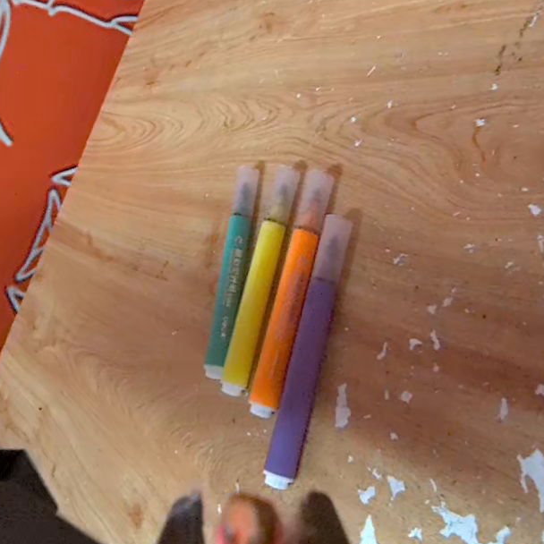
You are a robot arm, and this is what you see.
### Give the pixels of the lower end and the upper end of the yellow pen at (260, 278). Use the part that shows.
(230, 395) and (288, 166)

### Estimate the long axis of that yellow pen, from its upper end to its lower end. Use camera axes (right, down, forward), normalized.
(-0.26, 0.95, -0.20)

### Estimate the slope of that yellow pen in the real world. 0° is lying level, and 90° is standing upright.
1°

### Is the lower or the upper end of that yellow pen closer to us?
the lower end

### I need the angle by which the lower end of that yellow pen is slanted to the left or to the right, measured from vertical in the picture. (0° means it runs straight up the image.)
14° to the left

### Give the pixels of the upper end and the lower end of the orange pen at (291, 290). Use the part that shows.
(320, 171) and (260, 417)

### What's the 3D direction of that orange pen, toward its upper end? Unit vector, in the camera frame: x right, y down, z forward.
(0.26, -0.95, 0.18)

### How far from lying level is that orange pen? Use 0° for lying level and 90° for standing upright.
0°

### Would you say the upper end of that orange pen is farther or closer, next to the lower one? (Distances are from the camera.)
farther

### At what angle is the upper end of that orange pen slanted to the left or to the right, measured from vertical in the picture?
14° to the right

